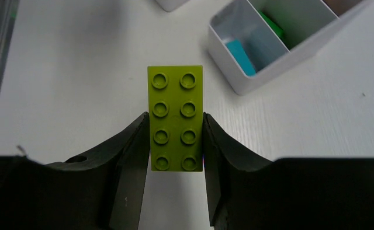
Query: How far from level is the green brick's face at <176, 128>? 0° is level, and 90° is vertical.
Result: 24°.
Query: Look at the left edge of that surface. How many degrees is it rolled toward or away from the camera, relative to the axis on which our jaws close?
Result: 2° away from the camera.
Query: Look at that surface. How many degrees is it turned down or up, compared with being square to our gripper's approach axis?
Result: 45° up.
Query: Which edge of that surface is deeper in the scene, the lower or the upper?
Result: The lower edge.
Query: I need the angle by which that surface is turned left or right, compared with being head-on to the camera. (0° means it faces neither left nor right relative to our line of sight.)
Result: 5° left.
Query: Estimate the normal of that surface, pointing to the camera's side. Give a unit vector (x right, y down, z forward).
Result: [-0.03, 0.19, -0.98]
